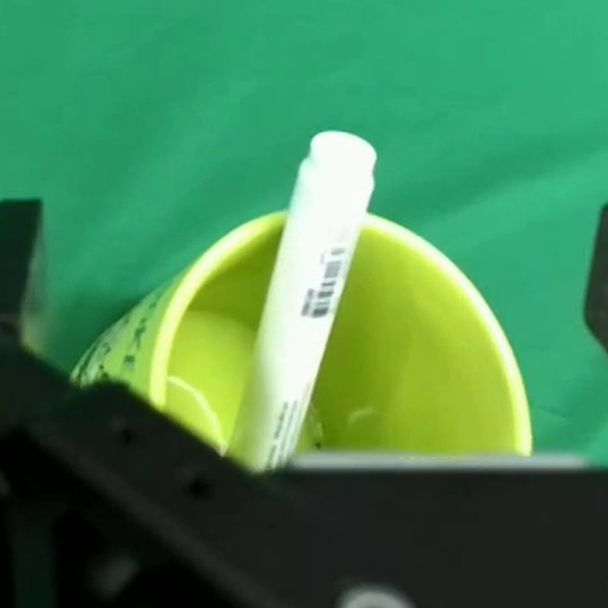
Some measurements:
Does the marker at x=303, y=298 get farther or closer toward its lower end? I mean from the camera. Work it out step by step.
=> Ends: lower x=256, y=470; upper x=348, y=134
Axis, upper to lower (right, down, forward): x=-0.23, y=0.80, z=0.55
Result: farther
